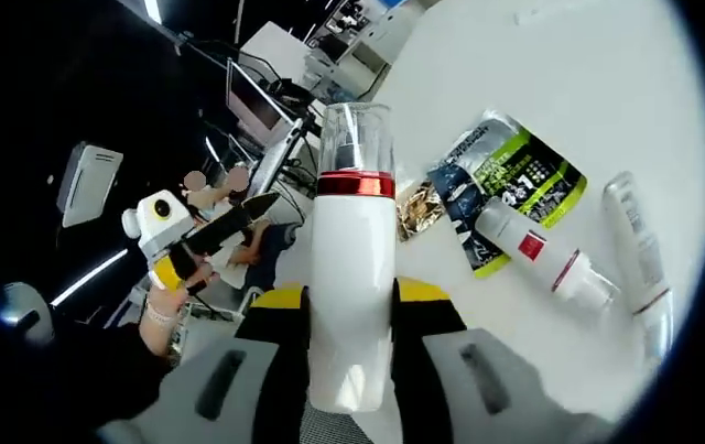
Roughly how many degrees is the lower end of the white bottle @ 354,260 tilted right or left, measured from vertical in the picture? left by 4 degrees
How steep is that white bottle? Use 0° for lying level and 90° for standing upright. 21 degrees
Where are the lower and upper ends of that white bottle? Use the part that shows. 343,412 and 363,103
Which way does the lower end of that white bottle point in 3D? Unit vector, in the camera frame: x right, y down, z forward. x=-0.06, y=1.00, z=-0.06
